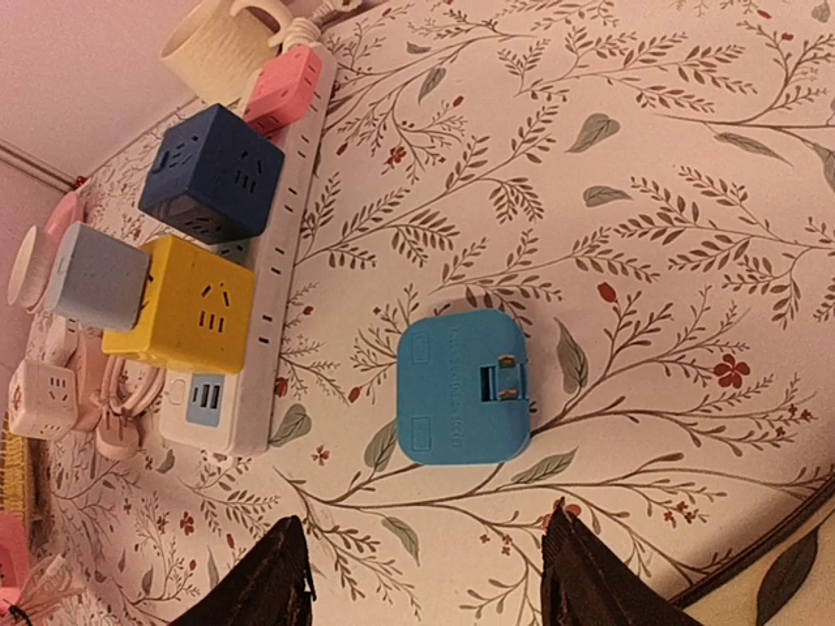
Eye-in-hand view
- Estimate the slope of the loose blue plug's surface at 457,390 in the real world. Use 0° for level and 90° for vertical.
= 1°
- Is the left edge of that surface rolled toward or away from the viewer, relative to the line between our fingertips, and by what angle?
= 25° away from the viewer
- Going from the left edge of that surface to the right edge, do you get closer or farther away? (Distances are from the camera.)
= closer
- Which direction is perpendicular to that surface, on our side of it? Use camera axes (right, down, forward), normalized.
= (-0.44, -0.27, -0.86)
